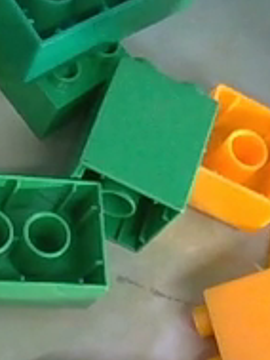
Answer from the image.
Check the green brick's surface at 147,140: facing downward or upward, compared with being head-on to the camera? up
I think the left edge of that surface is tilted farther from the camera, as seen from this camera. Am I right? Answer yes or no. no
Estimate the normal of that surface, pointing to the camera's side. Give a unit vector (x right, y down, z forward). x=0.38, y=-0.44, z=-0.81
